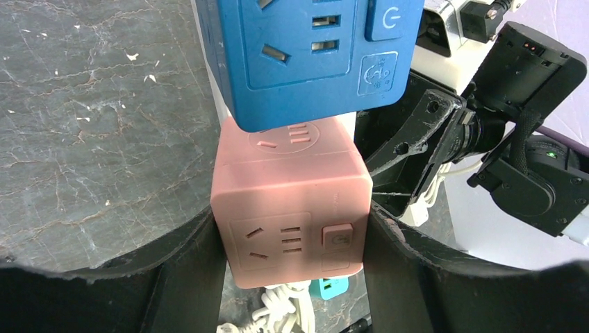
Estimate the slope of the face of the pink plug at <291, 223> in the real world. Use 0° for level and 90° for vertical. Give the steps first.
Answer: Normal (right, down, forward): x=0.11, y=0.47, z=-0.87
Up: x=0.63, y=-0.16, z=-0.76
Result: 49°
